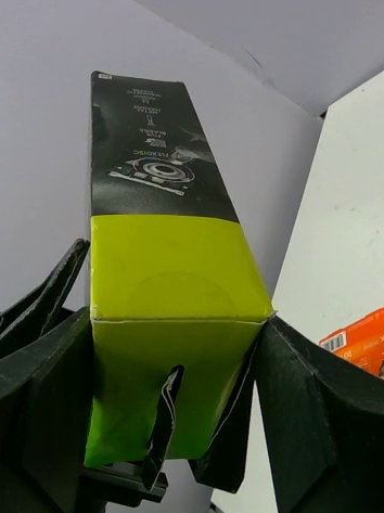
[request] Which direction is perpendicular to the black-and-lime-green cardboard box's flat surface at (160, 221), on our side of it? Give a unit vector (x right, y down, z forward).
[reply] x=0.15, y=-0.72, z=-0.67
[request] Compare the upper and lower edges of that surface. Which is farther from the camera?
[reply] Upper.
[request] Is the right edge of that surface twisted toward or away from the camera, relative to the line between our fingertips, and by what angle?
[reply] 7 deg away.
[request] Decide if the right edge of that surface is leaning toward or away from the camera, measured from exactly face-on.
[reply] Away.
